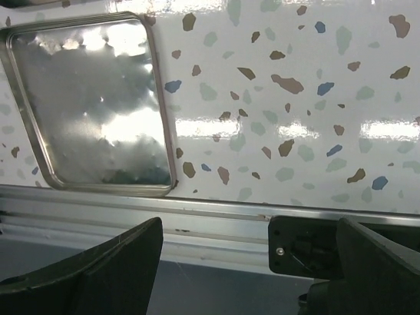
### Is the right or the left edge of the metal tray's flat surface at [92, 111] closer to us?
the right edge

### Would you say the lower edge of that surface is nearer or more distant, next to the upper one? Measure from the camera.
more distant

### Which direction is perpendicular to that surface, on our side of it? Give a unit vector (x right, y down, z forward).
x=-0.37, y=0.30, z=-0.88

